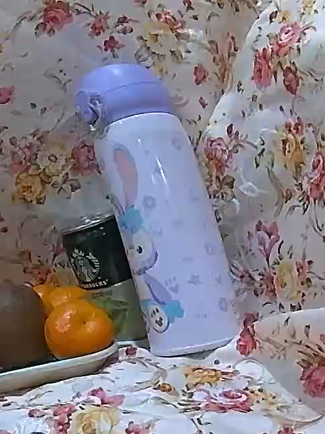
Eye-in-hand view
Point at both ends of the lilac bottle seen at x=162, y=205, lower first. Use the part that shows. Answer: x=198, y=351 and x=112, y=64
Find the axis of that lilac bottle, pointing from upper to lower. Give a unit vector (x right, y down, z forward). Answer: (0.24, 0.96, -0.13)
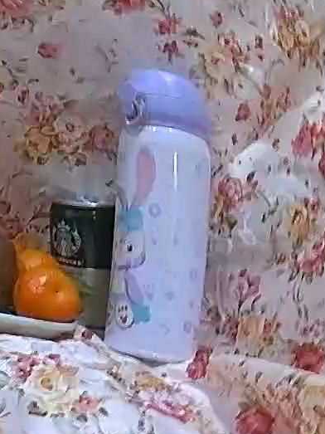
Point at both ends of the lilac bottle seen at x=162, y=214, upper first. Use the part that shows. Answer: x=167, y=71 and x=144, y=358
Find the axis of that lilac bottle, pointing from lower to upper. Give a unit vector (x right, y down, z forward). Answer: (0.14, -0.98, 0.13)
